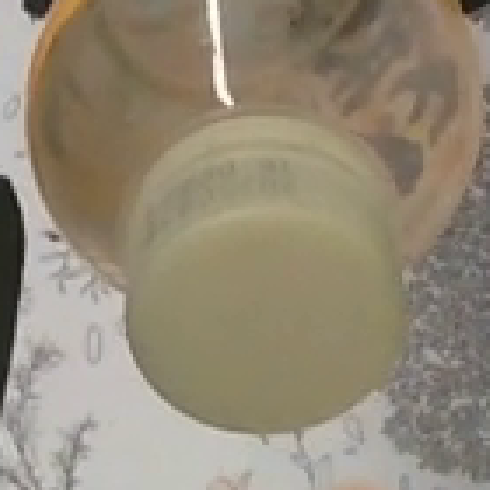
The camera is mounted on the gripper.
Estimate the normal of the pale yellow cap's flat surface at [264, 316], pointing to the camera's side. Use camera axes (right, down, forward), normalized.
[0.01, 0.56, -0.83]

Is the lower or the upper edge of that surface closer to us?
The upper edge.

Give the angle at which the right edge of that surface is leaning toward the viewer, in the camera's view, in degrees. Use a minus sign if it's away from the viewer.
-2

